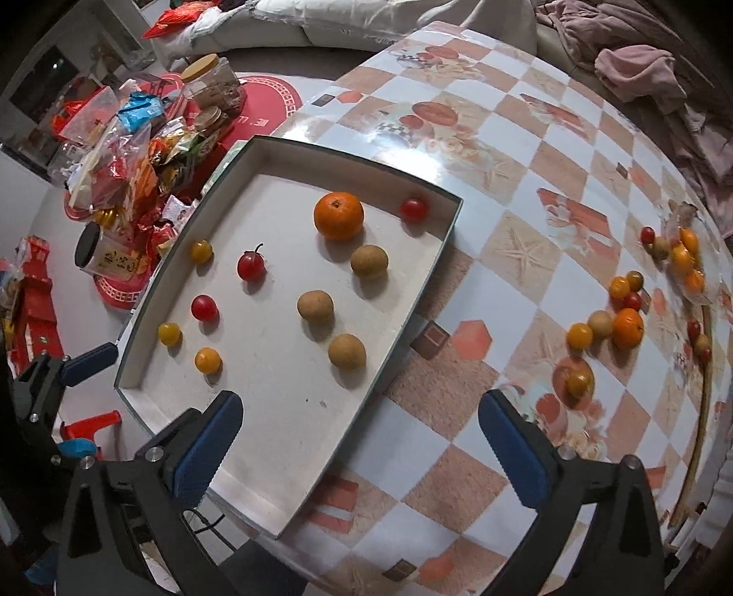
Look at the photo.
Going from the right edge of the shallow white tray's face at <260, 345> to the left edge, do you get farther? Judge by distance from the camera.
yep
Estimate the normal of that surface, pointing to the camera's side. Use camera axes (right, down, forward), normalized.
[-0.09, -0.25, -0.96]
